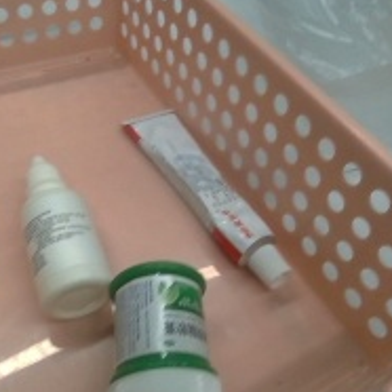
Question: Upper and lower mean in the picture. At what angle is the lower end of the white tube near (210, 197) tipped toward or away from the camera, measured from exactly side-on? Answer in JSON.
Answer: {"direction": "toward", "degrees": 35}

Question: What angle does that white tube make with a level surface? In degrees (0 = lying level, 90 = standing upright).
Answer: 5 deg

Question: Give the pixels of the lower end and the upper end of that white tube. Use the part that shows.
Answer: (283, 282) and (138, 111)

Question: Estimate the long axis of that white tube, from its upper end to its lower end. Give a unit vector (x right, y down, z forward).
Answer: (0.53, 0.64, -0.56)

